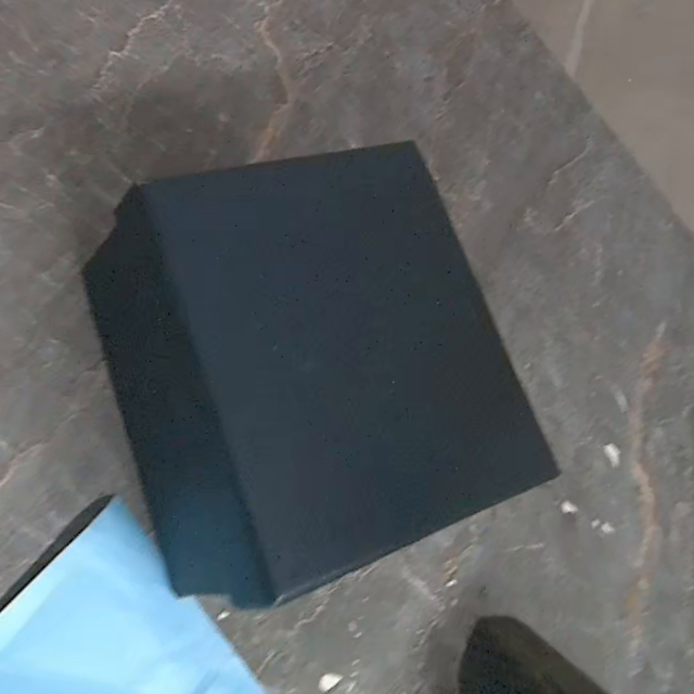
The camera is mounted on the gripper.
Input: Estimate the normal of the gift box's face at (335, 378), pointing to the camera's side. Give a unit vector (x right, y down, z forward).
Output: [0.60, -0.29, -0.75]
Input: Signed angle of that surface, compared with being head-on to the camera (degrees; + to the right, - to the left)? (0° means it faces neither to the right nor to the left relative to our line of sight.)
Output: 37
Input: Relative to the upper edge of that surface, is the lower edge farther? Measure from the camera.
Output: Nope.
